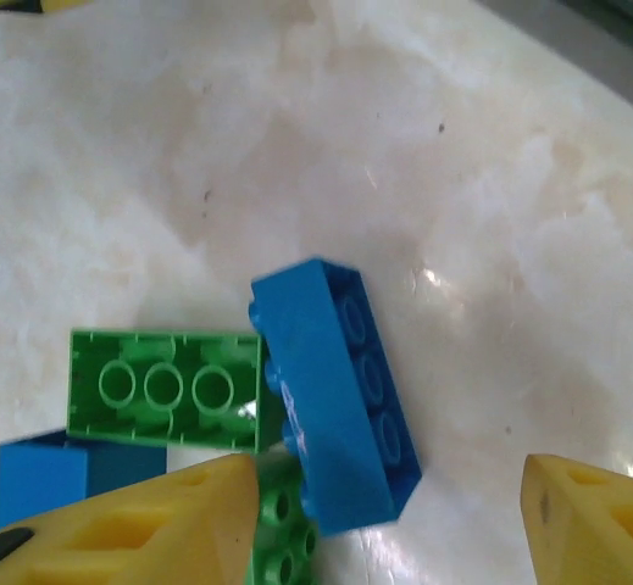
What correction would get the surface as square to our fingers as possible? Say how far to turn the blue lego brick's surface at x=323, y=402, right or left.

Turn it right by 15°

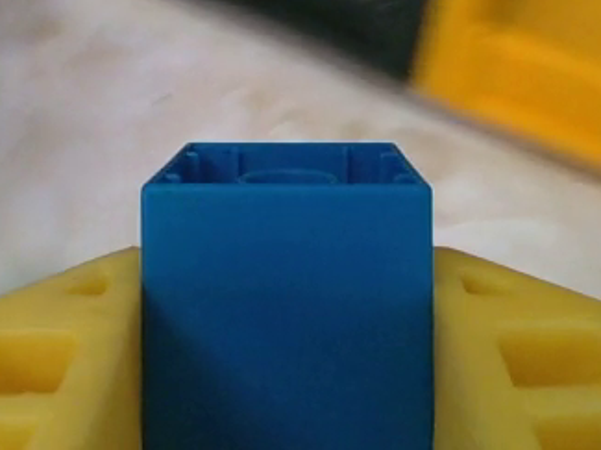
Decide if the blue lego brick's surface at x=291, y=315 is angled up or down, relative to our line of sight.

Down

